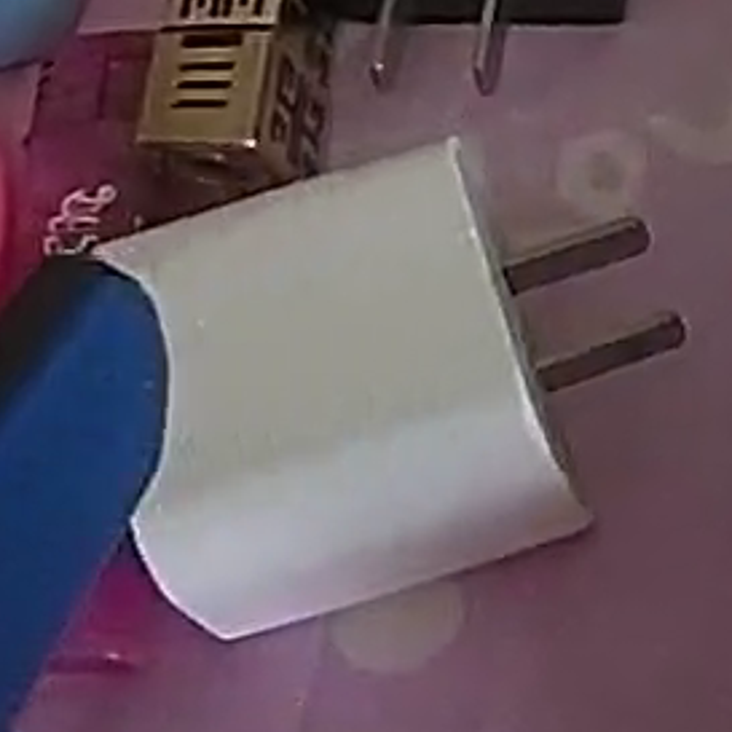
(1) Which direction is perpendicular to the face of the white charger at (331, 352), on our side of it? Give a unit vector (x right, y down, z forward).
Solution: [-0.33, -0.52, -0.79]
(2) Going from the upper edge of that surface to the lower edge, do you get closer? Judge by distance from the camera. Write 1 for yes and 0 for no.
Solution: 1
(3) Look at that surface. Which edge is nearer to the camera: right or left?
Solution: right
